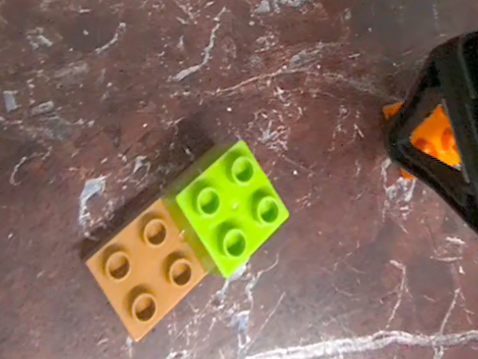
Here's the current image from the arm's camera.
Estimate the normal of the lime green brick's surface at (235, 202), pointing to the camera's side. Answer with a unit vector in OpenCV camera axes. [0.36, -0.01, -0.93]
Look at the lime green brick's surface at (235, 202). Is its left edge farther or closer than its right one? closer
